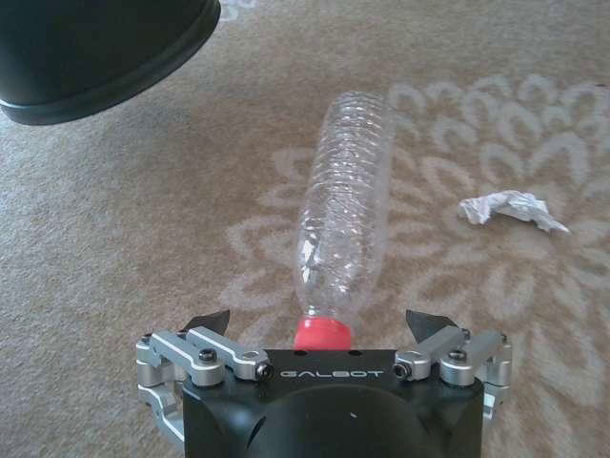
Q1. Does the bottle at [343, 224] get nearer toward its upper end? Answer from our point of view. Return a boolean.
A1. false

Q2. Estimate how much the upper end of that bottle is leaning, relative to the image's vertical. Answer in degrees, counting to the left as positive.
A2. -9

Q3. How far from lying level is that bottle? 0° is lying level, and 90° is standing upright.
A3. 4°

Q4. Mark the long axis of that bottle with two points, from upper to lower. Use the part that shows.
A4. [364, 92] and [322, 354]

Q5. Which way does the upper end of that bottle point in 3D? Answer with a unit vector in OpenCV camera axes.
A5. x=0.18, y=-0.84, z=0.51

